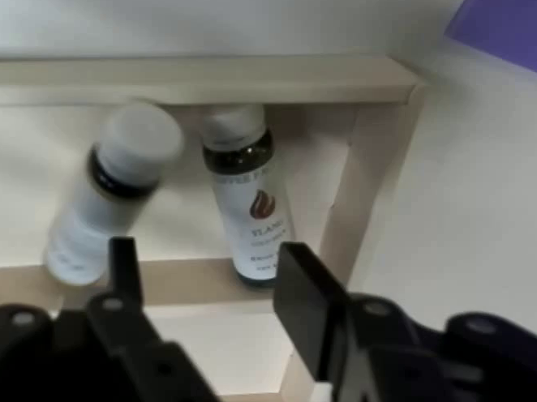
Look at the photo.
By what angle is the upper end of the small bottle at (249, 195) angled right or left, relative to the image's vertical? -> left by 9 degrees
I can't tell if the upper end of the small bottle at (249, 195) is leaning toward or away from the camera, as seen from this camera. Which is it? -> toward
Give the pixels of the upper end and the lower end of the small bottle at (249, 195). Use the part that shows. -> (234, 102) and (263, 288)
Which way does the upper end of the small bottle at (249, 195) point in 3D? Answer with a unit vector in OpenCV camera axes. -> x=-0.11, y=-0.82, z=-0.56
